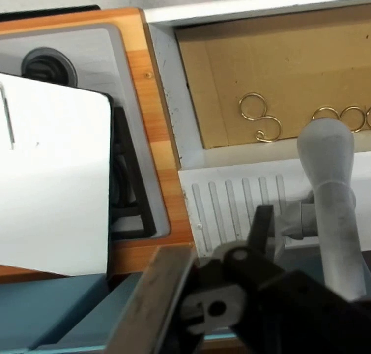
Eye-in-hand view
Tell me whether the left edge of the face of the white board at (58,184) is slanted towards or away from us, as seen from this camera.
away from us
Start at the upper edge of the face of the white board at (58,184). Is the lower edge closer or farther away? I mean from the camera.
farther away
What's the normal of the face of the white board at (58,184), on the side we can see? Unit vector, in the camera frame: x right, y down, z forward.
(-0.32, 0.35, -0.88)
